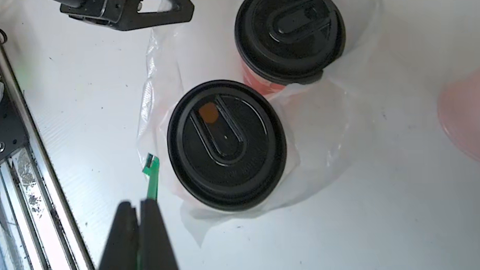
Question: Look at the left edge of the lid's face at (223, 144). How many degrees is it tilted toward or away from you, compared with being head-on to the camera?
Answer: 2° toward.

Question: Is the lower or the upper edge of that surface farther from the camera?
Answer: Upper.

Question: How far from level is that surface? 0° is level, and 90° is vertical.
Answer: 1°.

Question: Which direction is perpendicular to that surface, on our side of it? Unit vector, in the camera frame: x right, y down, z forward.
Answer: x=0.07, y=-0.18, z=-0.98

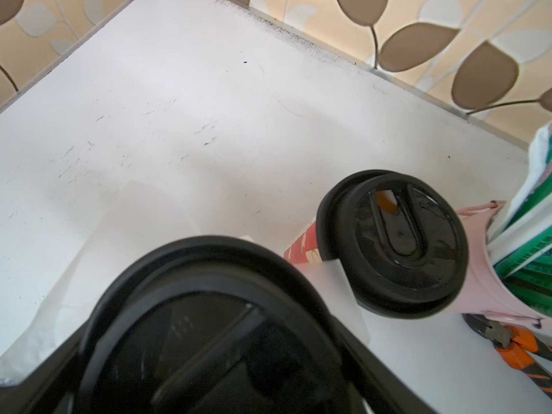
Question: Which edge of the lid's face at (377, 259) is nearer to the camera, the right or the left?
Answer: Left.

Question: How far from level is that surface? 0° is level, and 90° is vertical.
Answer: 3°.

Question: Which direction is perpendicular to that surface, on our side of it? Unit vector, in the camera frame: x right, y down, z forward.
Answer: x=0.21, y=-0.28, z=-0.94

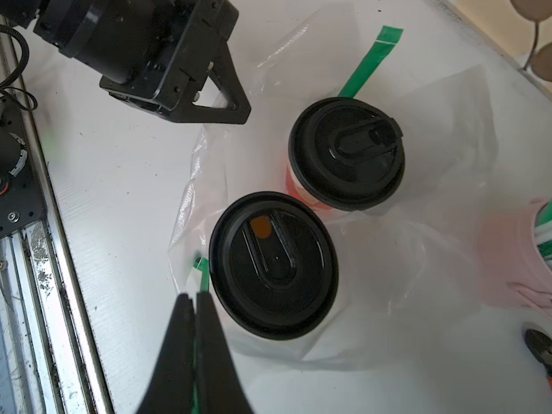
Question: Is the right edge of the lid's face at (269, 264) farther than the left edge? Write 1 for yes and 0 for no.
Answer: 1

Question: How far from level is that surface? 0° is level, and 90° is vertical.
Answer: 5°.

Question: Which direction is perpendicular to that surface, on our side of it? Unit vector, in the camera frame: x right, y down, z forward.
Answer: x=0.30, y=-0.23, z=-0.92

